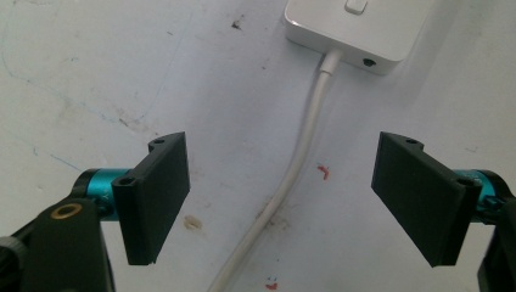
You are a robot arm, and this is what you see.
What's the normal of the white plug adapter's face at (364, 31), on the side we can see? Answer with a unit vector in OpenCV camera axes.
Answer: x=-0.16, y=0.00, z=-0.99
